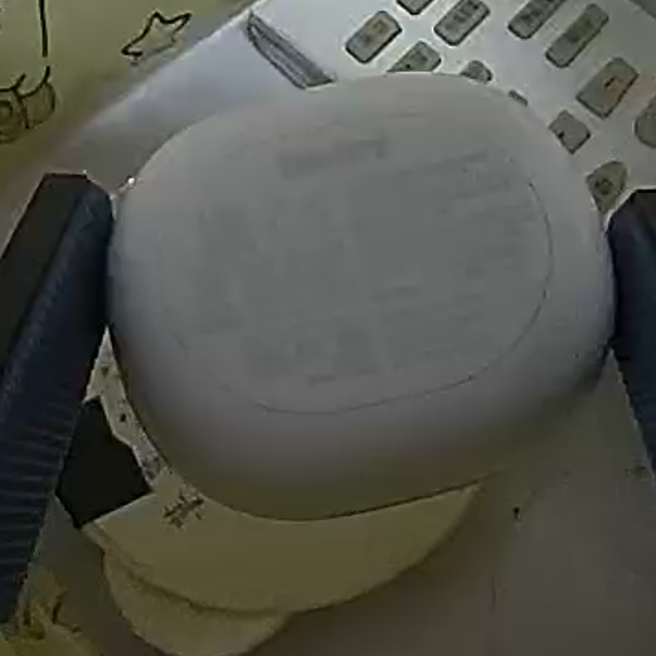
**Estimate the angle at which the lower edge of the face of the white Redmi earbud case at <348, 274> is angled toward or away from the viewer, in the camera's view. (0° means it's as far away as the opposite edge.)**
19 deg toward.

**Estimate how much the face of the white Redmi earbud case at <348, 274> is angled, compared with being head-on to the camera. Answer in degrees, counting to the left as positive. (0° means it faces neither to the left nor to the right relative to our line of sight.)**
0

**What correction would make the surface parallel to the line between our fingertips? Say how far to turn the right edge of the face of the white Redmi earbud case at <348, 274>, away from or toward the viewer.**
Turn it 1 deg away from the viewer.

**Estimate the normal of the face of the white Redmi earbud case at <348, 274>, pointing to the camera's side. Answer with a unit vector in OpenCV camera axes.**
(-0.01, -0.27, -0.96)

